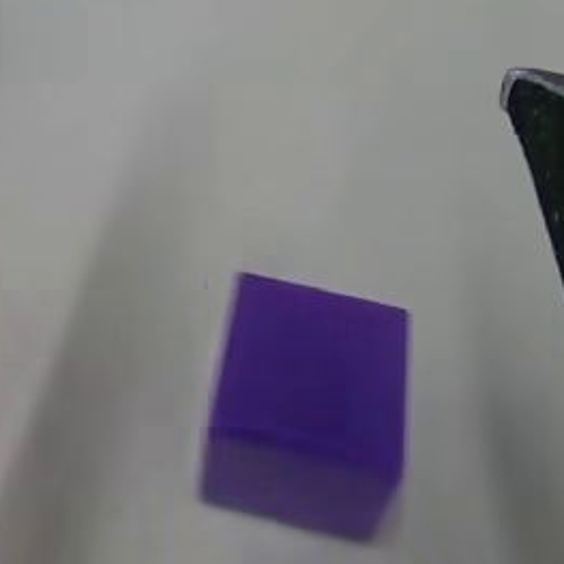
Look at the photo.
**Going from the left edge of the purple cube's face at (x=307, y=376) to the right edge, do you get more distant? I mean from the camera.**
Yes

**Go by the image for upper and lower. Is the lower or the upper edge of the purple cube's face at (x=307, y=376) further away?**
The upper edge

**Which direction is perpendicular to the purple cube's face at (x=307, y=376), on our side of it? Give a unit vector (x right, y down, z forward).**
[0.12, -0.49, -0.86]

